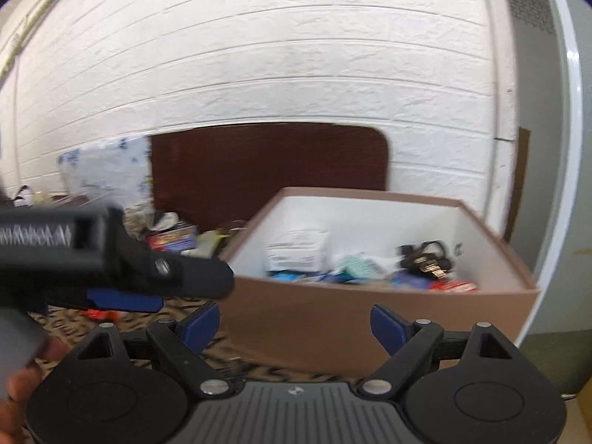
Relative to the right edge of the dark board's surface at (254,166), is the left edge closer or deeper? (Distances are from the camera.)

Deeper.

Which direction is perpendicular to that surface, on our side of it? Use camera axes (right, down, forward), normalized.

[-0.27, 0.30, -0.92]

